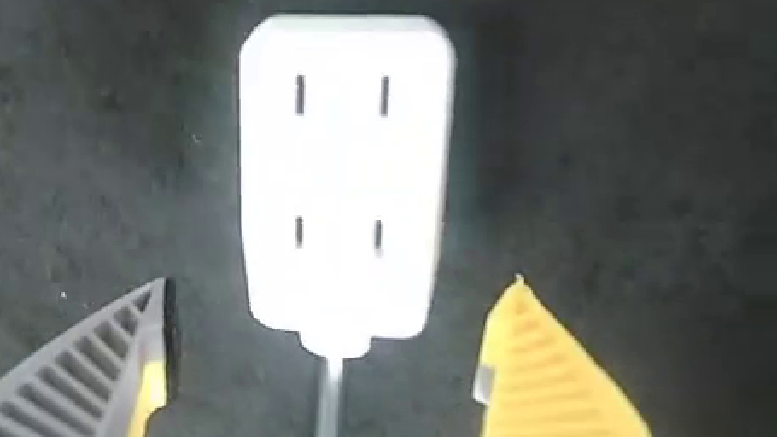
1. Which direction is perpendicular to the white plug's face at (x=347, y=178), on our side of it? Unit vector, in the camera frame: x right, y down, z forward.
x=0.03, y=0.37, z=-0.93
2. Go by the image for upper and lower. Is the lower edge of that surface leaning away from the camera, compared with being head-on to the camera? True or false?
true
